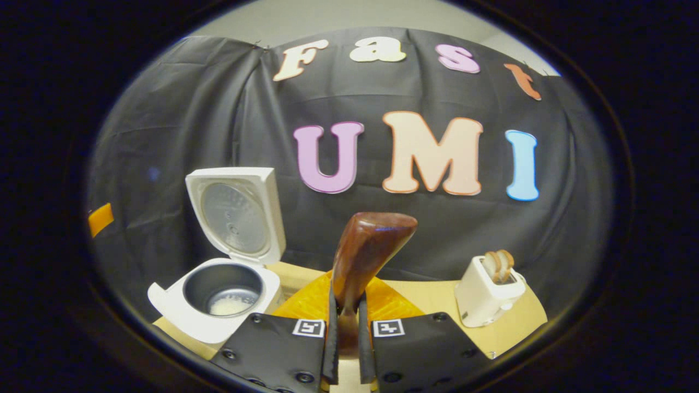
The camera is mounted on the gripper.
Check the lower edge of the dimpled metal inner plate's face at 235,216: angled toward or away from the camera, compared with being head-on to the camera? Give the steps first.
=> Normal (right, down, forward): x=-0.16, y=0.37, z=-0.91
Result: Away from the camera
